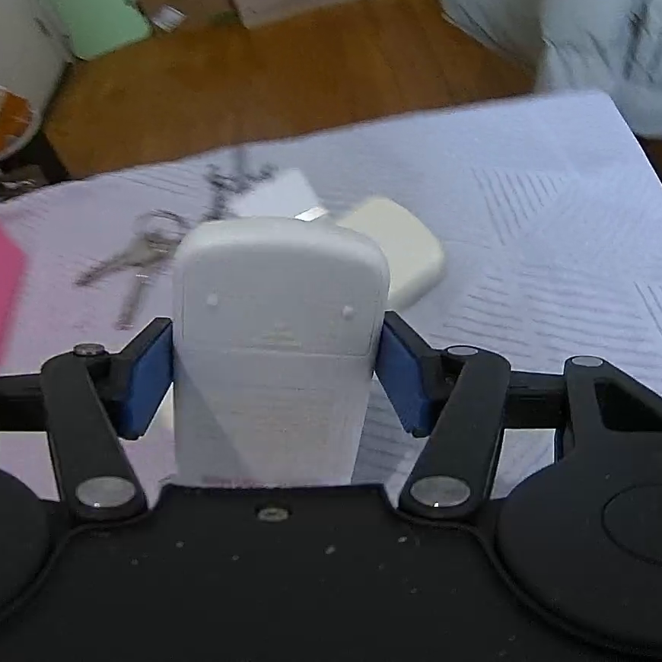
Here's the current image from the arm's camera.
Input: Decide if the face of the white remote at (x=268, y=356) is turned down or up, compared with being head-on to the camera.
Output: down
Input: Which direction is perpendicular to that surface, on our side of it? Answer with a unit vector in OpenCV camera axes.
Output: [0.08, 0.41, -0.91]
